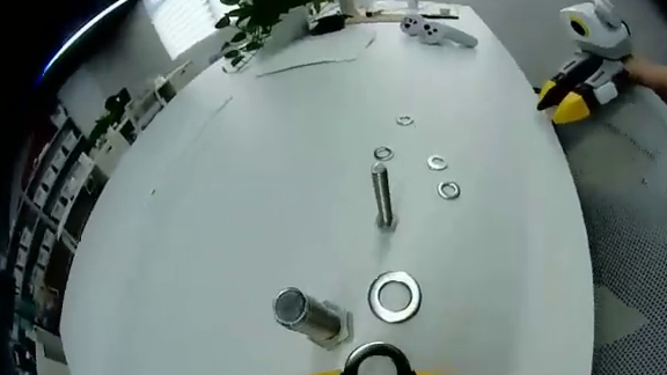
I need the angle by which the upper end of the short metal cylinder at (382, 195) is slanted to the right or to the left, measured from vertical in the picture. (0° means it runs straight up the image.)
9° to the left
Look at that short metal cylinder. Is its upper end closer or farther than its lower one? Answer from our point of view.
closer
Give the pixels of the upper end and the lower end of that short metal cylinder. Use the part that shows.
(377, 162) and (387, 227)
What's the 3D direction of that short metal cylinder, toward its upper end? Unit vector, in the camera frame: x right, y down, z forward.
x=-0.26, y=-0.66, z=-0.70
